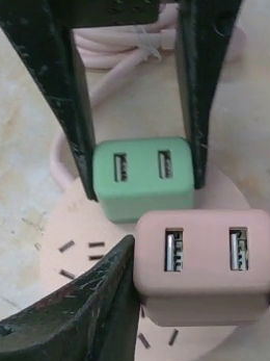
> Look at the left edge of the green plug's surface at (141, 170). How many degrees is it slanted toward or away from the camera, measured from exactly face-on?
4 deg away
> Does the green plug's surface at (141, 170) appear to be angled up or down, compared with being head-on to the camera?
up
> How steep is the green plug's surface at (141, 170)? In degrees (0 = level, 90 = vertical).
2 deg
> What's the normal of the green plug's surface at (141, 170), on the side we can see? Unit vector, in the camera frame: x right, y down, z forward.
(-0.08, -0.30, -0.95)
